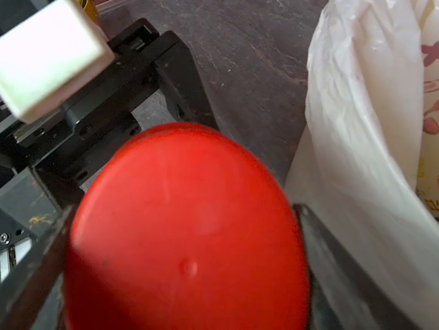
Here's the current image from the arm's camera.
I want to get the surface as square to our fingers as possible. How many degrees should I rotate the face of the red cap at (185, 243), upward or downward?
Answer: Turn it downward by 45°
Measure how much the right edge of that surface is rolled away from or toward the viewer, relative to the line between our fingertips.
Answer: 0°
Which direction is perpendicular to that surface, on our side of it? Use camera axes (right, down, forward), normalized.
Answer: [0.11, 0.01, -0.99]
